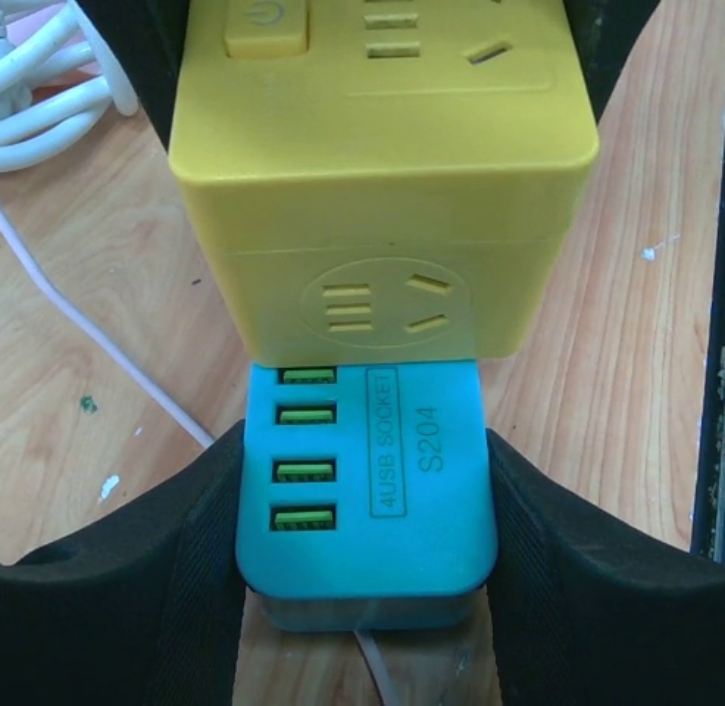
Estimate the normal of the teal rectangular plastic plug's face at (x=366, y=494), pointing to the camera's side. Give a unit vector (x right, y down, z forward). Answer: x=-0.04, y=-0.51, z=-0.86
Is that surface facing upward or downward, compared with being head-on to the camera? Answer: Upward.
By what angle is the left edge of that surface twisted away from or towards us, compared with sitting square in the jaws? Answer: Away from us by 1°.
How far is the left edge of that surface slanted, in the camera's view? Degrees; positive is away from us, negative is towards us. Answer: 2
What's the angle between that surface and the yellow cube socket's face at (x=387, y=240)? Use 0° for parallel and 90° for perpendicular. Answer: 89°.
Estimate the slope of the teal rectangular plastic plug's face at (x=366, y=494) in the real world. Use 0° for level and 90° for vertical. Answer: 1°.
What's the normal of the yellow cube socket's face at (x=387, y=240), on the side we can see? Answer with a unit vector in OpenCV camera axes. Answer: x=0.03, y=0.87, z=-0.49
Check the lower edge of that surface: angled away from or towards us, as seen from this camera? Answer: Away from us.
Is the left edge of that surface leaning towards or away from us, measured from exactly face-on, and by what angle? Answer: Towards us by 4°.
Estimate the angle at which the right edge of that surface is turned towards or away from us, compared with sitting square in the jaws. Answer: Away from us by 3°.
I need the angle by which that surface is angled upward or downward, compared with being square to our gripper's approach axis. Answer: Downward by 11°.
